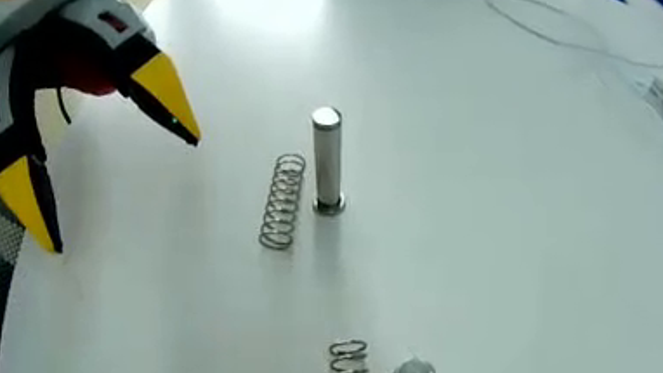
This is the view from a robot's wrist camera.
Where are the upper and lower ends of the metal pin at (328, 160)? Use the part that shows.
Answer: (327, 106) and (329, 214)
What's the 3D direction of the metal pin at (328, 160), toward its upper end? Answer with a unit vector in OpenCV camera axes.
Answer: (-0.01, -0.63, -0.78)
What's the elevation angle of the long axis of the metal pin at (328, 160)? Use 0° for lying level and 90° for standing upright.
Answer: 89°.
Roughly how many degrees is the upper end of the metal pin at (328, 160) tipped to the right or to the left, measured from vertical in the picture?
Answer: 1° left.
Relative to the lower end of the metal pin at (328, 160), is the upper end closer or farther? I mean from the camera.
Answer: Closer.
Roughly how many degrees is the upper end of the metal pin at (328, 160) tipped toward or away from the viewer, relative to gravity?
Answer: 1° toward.
